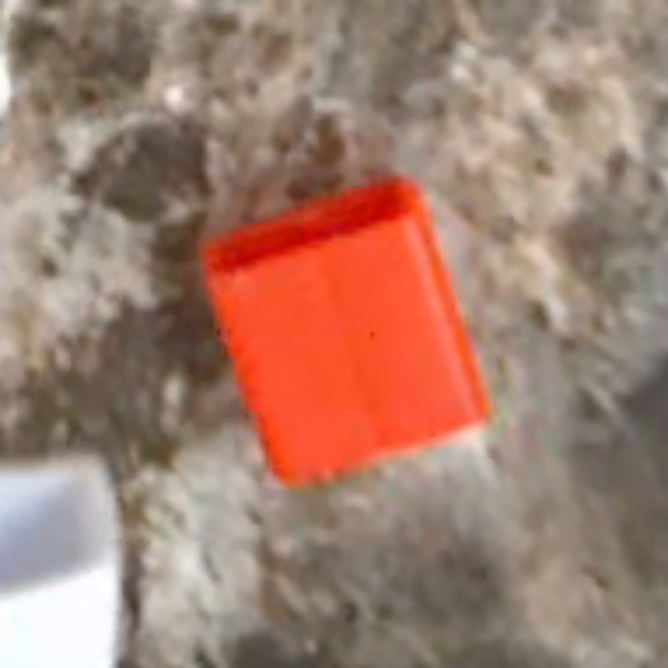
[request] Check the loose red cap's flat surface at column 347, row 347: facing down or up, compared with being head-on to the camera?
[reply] down
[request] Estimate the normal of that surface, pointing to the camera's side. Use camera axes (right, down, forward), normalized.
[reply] (0.13, 0.41, -0.90)
